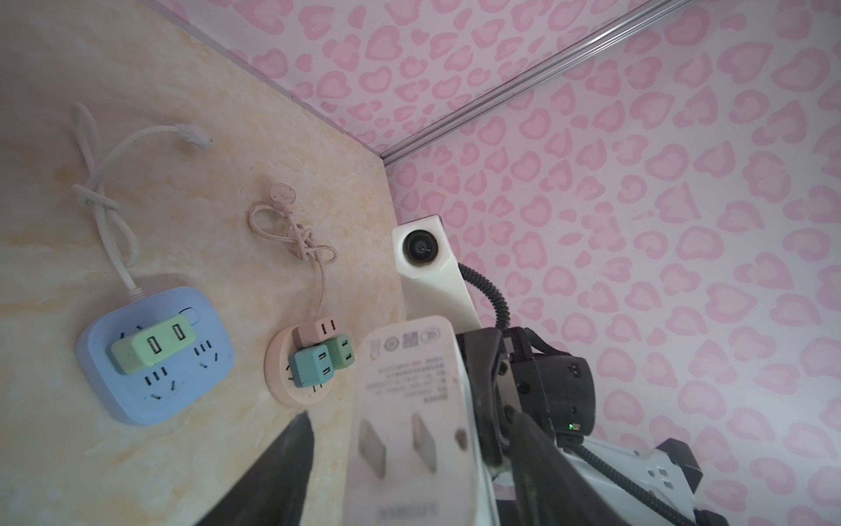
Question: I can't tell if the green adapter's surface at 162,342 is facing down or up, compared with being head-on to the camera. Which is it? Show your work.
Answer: Normal (right, down, forward): [0.86, -0.29, -0.41]
Result: up

